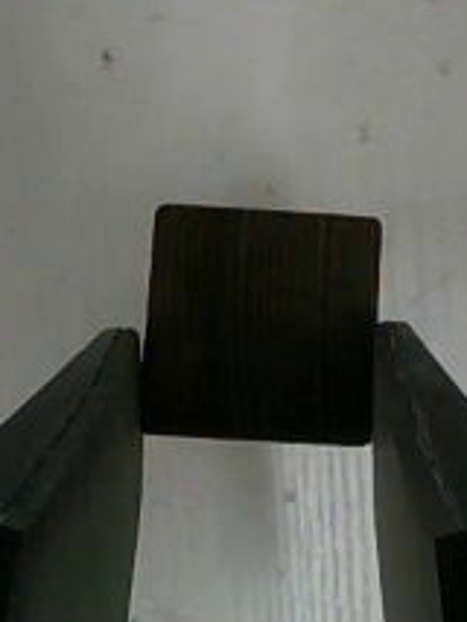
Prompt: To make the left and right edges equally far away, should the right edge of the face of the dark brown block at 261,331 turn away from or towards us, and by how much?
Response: turn it towards us by 5 deg

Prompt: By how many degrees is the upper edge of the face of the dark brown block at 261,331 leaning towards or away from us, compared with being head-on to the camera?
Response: away from us by 2 deg

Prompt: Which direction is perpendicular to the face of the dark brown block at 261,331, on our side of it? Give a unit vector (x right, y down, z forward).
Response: x=0.05, y=-0.06, z=-1.00

